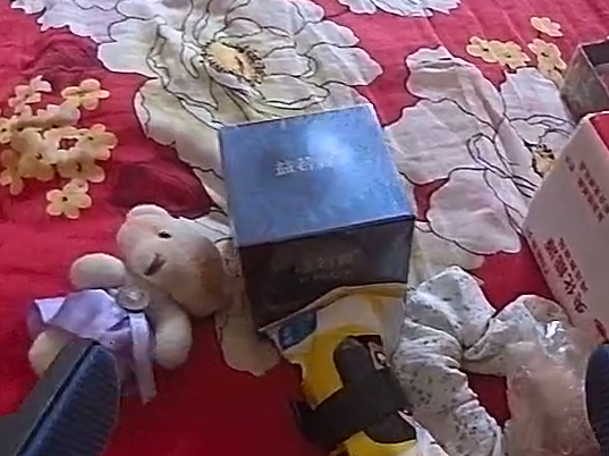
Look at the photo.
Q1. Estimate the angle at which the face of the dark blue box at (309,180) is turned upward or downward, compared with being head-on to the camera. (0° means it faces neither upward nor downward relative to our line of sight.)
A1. 42 deg upward

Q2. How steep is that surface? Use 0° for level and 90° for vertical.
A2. 7 deg

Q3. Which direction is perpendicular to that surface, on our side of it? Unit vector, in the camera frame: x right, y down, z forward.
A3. [-0.04, -0.62, -0.79]

